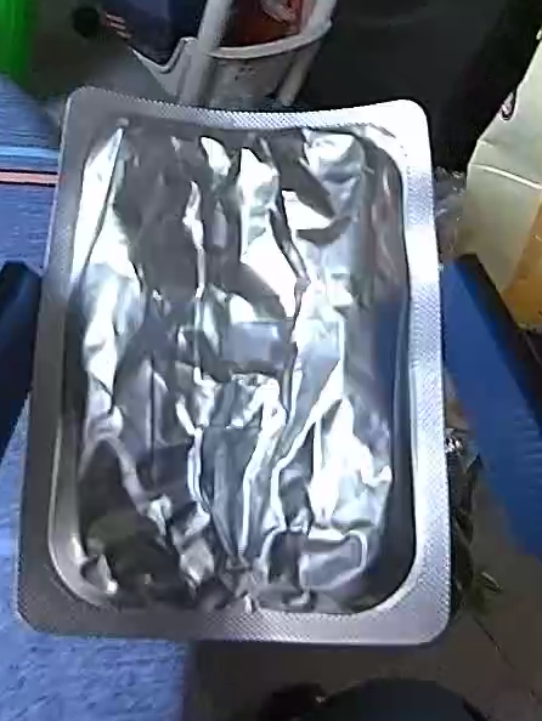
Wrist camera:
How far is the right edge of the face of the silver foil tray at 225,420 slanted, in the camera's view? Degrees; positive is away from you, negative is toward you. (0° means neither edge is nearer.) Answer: -3
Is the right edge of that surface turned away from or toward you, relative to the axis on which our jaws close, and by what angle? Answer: toward by 2 degrees
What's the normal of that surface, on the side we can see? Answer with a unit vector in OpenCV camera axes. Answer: [0.01, -0.15, -0.99]
